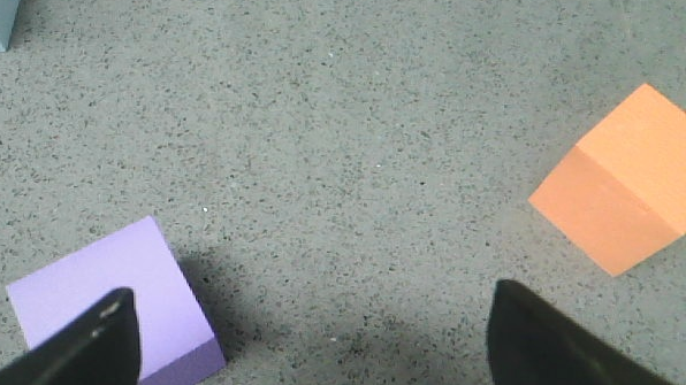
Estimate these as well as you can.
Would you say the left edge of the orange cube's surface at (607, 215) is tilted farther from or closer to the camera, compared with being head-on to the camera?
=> farther from the camera
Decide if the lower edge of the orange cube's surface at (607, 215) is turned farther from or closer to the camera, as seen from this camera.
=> farther from the camera
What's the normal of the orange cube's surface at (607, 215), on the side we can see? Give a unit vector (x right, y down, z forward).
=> x=-0.74, y=0.56, z=-0.38
